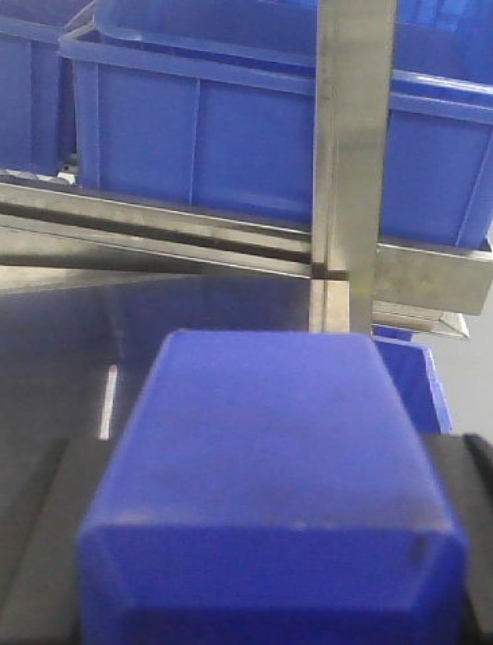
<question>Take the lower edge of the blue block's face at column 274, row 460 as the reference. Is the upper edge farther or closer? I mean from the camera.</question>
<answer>Farther</answer>
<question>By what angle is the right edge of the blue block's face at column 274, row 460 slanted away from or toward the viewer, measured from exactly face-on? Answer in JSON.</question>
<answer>{"direction": "toward", "degrees": 2}</answer>
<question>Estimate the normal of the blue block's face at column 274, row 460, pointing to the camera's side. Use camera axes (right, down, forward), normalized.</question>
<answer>(-0.04, -0.92, -0.38)</answer>
